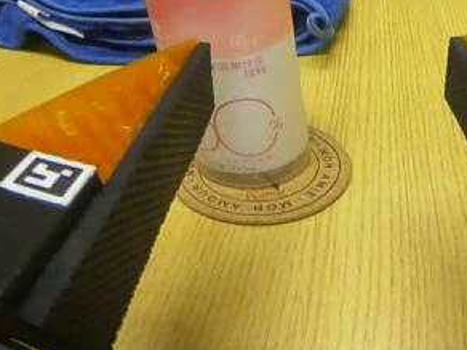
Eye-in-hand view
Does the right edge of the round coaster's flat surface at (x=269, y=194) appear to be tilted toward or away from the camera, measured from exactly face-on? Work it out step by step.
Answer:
Normal (right, down, forward): (-0.17, -0.63, -0.76)
Result: toward
